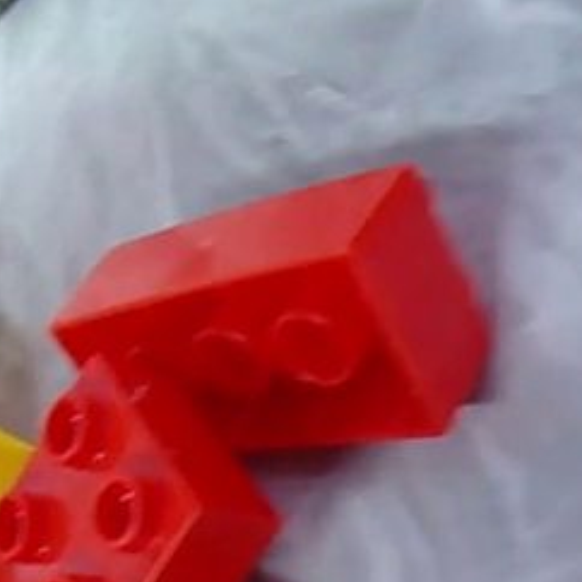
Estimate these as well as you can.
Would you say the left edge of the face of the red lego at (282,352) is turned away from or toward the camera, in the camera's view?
away

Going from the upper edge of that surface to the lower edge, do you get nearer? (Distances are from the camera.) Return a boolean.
false

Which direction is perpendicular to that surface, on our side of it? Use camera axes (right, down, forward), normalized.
(-0.46, 0.61, -0.64)

